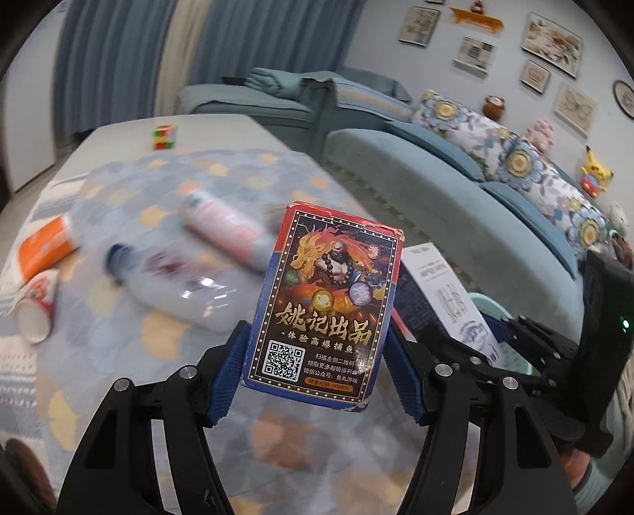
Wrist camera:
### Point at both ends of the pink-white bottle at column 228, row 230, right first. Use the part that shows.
column 272, row 260 and column 184, row 199

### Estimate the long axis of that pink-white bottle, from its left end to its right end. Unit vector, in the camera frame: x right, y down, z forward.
x=0.83, y=0.53, z=-0.16

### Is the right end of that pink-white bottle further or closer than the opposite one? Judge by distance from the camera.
closer

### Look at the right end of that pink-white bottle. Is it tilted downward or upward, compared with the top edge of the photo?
downward

